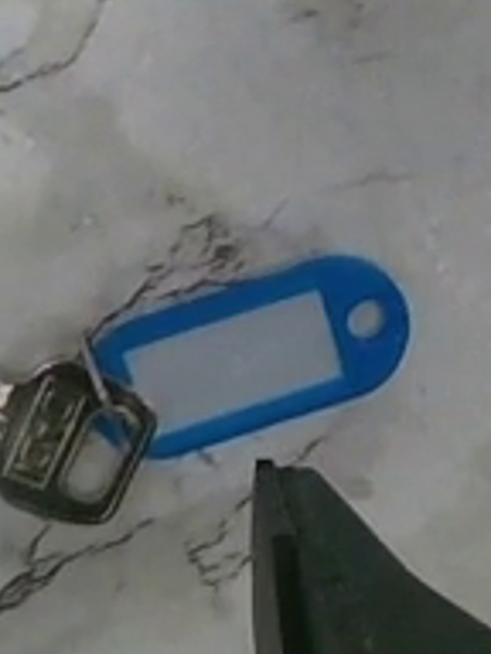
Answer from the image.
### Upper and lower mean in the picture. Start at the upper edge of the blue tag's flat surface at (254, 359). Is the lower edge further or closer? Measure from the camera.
further

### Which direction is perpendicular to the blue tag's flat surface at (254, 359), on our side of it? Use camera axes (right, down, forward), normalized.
x=0.15, y=0.25, z=-0.96

